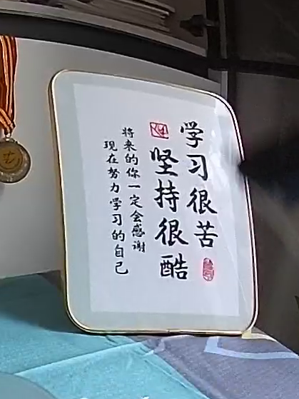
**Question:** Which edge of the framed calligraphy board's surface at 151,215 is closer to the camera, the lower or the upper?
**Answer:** Lower.

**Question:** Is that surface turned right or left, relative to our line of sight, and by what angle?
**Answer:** Right by 25°.

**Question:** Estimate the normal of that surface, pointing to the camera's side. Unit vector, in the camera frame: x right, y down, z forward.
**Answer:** (0.41, -0.26, -0.87)

